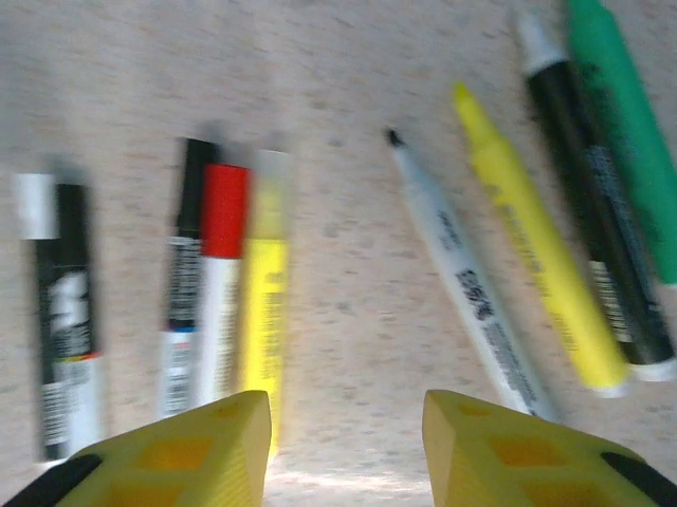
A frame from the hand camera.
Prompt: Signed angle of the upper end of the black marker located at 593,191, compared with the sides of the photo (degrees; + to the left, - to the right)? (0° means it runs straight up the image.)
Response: 20

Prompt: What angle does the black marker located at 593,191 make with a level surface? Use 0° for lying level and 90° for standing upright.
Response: 1 degree

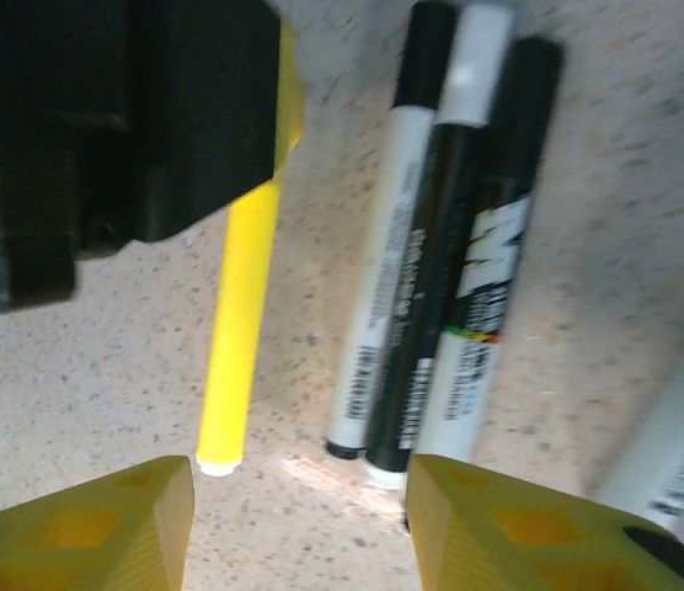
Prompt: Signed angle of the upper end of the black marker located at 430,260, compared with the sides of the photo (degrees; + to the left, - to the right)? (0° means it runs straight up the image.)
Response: -13

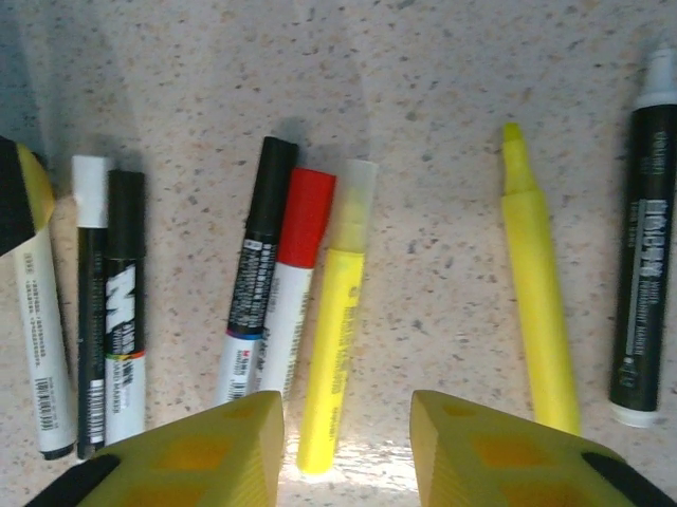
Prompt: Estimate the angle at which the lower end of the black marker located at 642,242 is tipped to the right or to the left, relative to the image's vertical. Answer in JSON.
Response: {"direction": "left", "degrees": 3}

